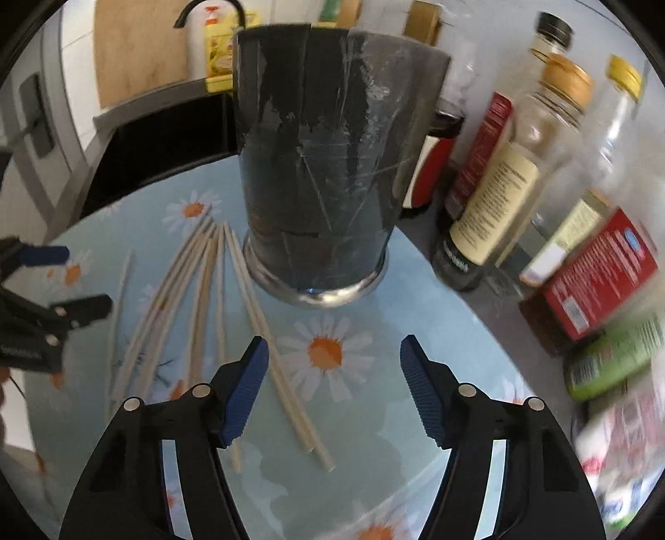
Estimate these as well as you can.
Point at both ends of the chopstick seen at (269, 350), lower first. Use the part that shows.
(327, 472) and (227, 222)
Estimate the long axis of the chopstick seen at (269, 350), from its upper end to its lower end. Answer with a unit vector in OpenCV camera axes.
x=0.44, y=0.75, z=-0.49
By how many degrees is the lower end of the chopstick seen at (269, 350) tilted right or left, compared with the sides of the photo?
22 degrees right.
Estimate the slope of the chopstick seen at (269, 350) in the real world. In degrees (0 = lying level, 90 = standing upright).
0 degrees.
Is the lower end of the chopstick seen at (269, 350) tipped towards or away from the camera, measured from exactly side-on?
Towards.
